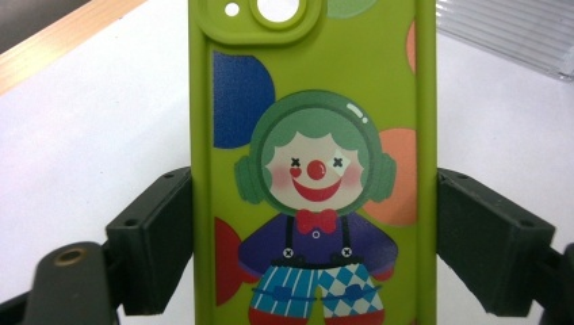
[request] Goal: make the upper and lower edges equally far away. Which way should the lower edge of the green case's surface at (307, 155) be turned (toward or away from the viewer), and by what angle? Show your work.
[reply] Normal (right, down, forward): [-0.03, 0.07, -1.00]
Result: turn it 2 degrees toward the viewer
